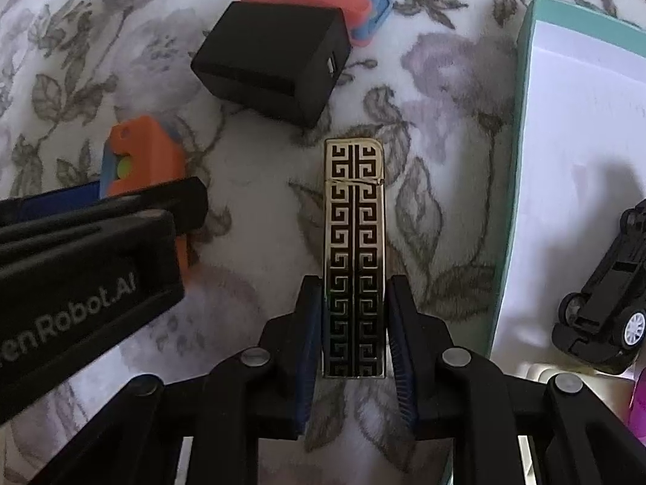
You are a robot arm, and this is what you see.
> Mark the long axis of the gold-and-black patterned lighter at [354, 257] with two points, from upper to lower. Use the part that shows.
[351, 138] and [356, 377]
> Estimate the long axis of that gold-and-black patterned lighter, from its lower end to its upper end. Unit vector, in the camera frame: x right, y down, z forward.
x=0.00, y=-0.99, z=0.10
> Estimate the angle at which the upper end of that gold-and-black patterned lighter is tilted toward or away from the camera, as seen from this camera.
Away from the camera by 4°.
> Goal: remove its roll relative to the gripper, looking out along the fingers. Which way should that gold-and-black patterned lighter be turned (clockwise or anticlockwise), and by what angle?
Turn it clockwise by 1°.
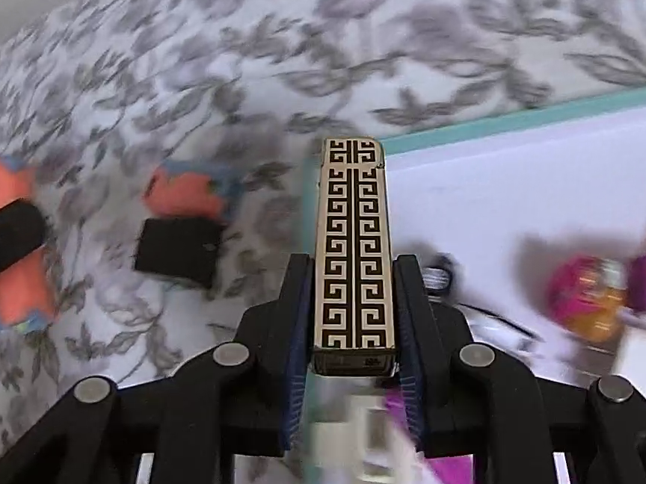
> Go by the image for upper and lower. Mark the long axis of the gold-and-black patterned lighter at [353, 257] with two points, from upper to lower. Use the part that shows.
[352, 137] and [355, 376]
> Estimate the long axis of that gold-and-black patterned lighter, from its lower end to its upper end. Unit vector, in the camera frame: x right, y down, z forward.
x=0.04, y=-0.76, z=0.65
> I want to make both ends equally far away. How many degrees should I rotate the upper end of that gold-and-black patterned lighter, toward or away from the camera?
Turn it toward the camera by 42°.
